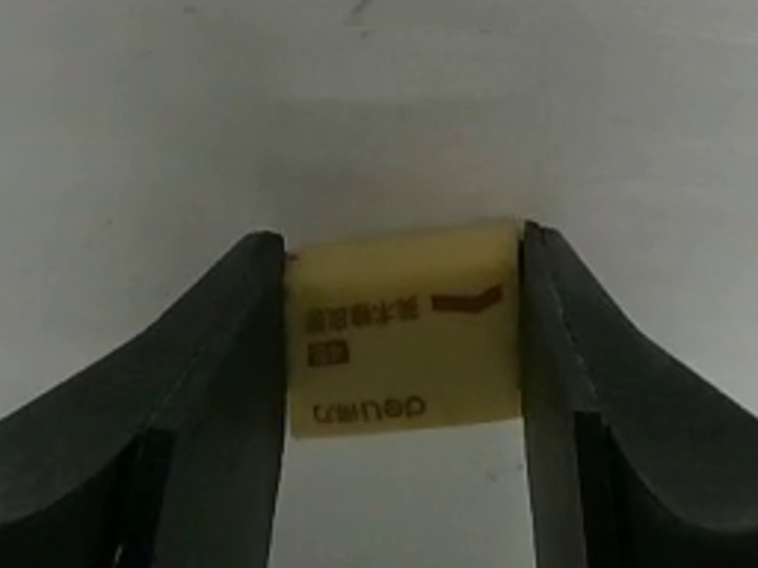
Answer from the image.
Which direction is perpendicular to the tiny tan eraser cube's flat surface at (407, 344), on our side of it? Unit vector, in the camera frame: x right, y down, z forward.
[-0.13, 0.28, -0.95]
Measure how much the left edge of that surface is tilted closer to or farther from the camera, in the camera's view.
Farther from the camera by 6°
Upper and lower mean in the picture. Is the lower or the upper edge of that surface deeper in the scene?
The lower edge
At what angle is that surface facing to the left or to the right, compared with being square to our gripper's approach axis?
To the left by 5°
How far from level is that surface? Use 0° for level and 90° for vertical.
11°
